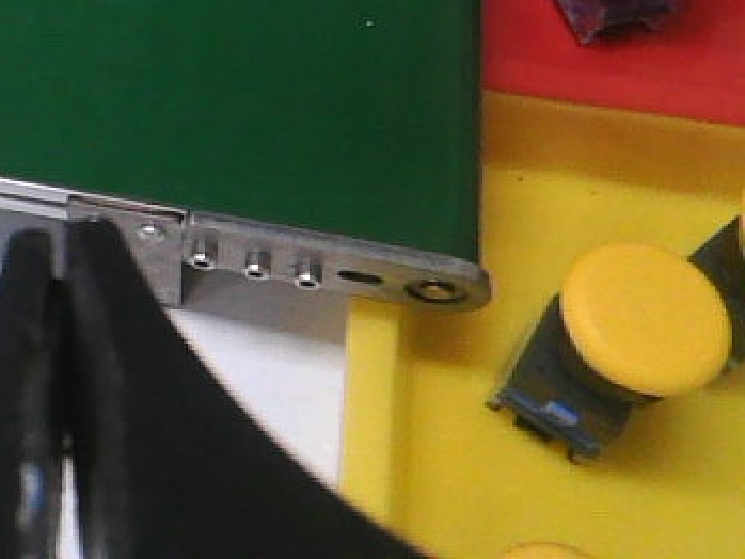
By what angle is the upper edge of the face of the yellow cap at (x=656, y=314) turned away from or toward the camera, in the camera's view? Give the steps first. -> Normal (right, down, forward): x=0.18, y=-0.33, z=-0.93
Result: away by 20 deg
